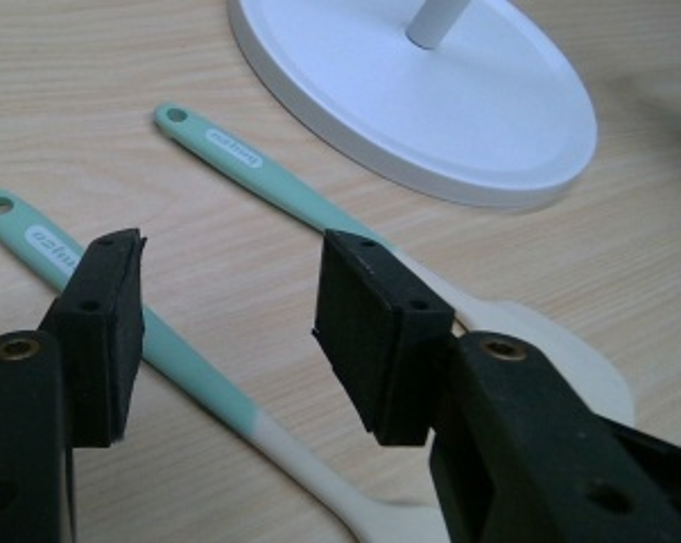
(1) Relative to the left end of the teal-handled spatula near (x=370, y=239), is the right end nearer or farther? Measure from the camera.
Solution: farther
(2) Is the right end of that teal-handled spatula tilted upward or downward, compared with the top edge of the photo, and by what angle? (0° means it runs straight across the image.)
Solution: downward by 31 deg
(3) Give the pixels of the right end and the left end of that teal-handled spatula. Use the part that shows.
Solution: (x=650, y=404) and (x=154, y=112)
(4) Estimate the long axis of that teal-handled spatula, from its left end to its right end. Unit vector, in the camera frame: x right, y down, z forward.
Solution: (0.83, 0.50, 0.26)
